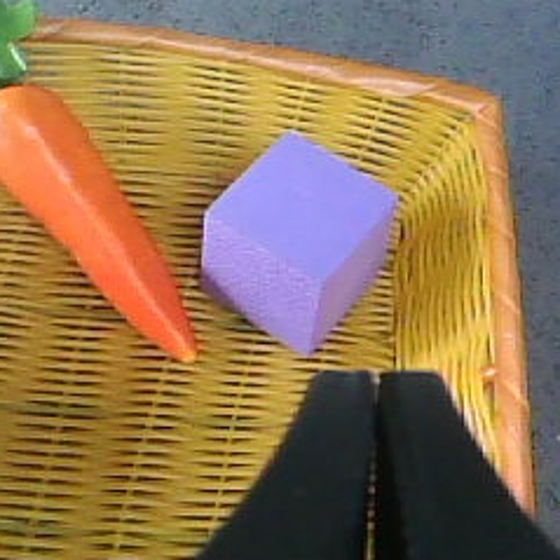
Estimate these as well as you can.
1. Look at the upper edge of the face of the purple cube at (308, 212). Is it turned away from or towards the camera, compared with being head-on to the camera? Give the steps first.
Normal (right, down, forward): x=0.11, y=-0.55, z=-0.83
Result: away
